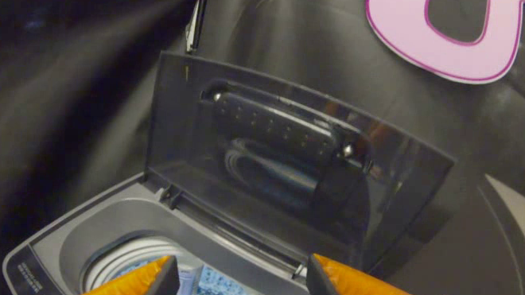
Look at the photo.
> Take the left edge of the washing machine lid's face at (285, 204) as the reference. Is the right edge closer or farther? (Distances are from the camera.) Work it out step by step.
Normal (right, down, forward): [-0.41, 0.32, -0.86]
Result: Closer.
